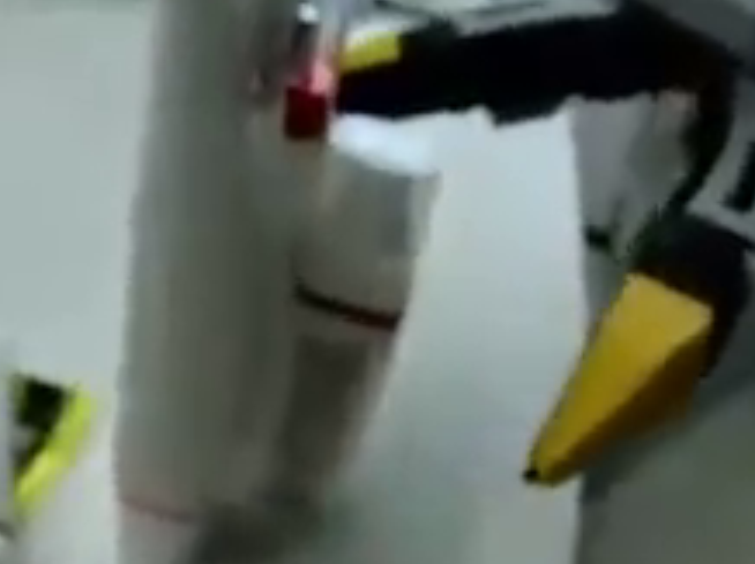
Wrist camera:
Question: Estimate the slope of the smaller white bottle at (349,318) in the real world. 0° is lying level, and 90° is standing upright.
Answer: 83°

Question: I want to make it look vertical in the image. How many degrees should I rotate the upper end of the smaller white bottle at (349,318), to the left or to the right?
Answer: turn it 13° left

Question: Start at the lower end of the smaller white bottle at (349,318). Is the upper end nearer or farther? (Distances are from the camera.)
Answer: nearer

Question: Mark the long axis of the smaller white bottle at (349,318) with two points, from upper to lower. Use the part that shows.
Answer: (389,118) and (296,515)

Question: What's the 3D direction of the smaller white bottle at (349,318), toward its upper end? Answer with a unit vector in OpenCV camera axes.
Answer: (0.23, -0.89, -0.40)

